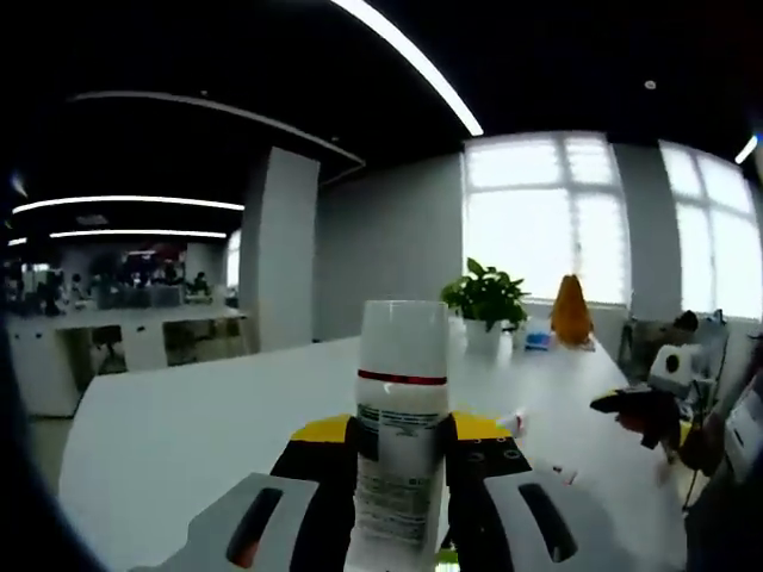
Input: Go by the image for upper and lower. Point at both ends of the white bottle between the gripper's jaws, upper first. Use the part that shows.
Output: column 405, row 301 and column 394, row 543
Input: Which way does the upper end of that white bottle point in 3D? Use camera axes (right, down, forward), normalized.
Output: (0.05, -0.97, 0.24)
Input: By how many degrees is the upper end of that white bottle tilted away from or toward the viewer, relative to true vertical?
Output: 14° away
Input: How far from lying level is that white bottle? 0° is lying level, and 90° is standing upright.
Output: 76°
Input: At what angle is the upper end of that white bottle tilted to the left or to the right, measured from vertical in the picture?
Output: 3° right
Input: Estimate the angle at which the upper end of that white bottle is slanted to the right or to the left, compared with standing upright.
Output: 0°
